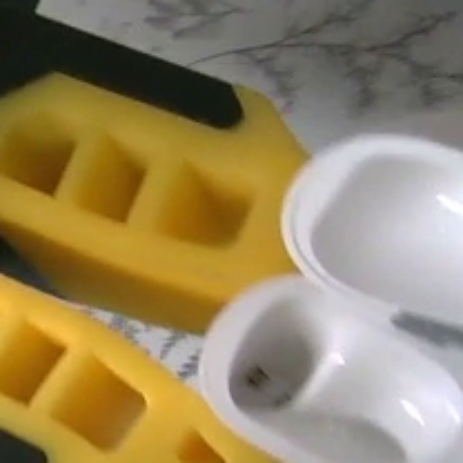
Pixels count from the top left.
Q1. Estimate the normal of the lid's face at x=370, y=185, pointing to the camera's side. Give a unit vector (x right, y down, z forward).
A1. (-0.41, 0.53, -0.74)

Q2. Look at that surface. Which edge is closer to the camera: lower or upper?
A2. Upper

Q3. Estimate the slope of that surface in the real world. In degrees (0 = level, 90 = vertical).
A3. 51 degrees

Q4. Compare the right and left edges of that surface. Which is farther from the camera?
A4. Left

